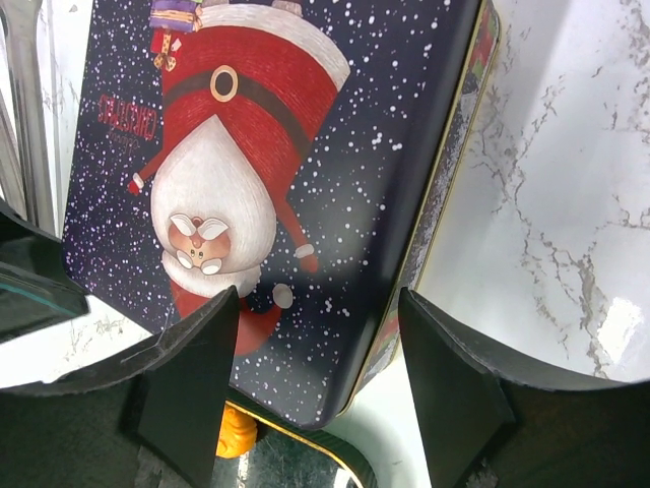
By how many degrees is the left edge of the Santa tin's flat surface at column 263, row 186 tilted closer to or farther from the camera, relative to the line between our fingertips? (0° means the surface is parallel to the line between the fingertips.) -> 27 deg farther
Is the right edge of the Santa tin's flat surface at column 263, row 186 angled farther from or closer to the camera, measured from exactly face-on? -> closer
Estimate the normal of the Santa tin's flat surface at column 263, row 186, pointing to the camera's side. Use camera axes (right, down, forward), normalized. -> [-0.45, 0.10, -0.89]
